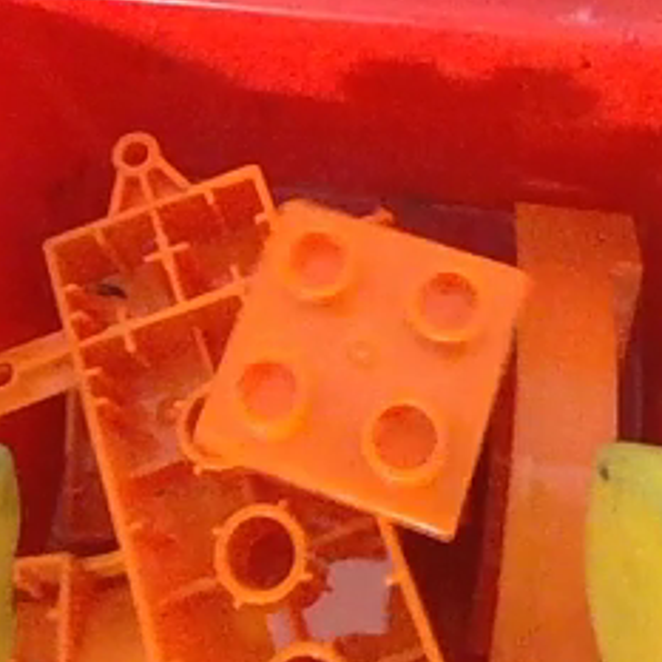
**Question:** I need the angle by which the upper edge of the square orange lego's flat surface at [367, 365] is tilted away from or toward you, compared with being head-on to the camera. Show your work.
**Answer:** Normal (right, down, forward): [-0.05, -0.16, -0.99]
Result: 7 degrees away

